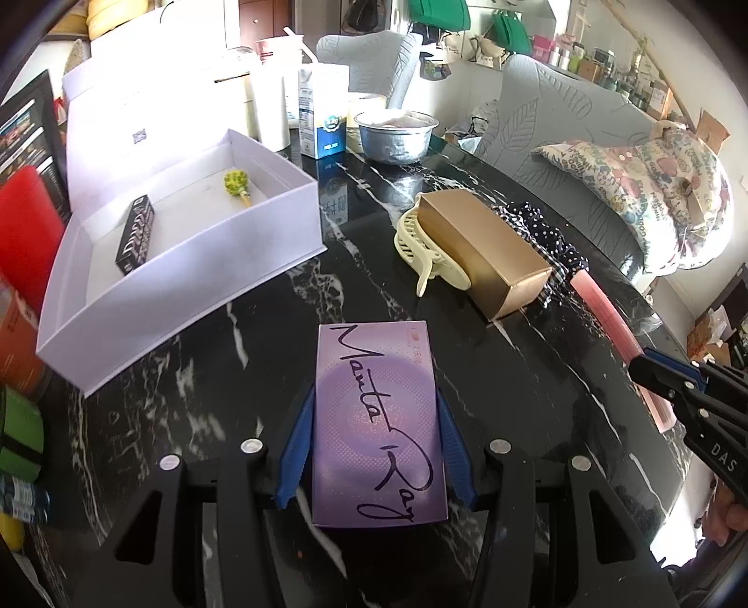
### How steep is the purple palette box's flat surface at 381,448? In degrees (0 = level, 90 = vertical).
5°

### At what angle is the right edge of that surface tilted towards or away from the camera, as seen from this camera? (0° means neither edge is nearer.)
3° away from the camera

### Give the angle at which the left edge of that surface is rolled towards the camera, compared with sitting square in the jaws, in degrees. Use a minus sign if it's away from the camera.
1

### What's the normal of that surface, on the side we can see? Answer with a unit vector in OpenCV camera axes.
x=0.03, y=-0.55, z=-0.84

